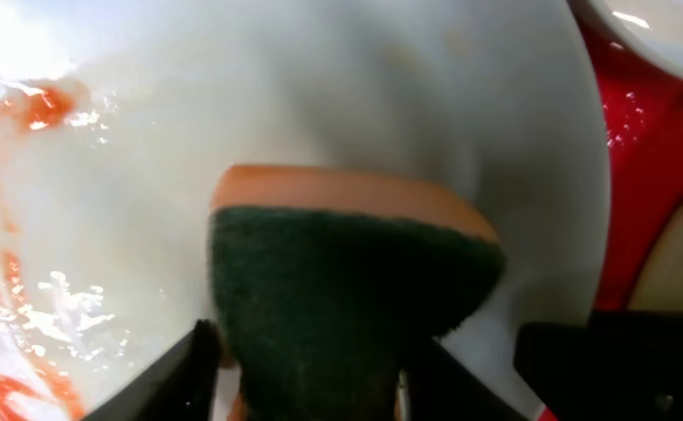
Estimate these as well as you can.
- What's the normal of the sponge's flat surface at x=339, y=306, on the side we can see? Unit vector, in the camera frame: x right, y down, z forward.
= [0.11, 0.27, -0.96]
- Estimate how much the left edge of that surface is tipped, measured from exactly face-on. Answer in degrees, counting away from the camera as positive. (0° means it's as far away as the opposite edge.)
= -7
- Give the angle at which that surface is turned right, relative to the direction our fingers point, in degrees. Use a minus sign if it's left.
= 2
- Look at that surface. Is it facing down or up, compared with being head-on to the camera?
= down
